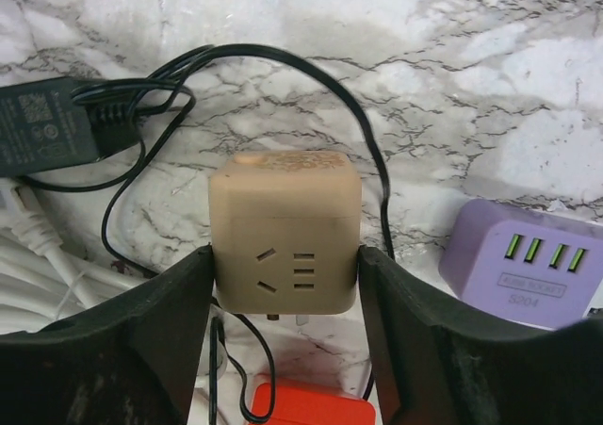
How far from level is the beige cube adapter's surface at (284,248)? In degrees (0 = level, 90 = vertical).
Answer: 1°.
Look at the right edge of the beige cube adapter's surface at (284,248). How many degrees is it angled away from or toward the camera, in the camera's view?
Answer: 3° toward the camera.
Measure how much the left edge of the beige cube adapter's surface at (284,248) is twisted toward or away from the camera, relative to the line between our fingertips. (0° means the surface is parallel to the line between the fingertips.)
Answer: 1° toward the camera.
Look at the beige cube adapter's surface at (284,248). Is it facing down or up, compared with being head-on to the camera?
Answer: Down.
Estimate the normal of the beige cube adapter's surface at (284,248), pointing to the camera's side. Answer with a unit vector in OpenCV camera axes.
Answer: [0.00, 0.34, -0.94]
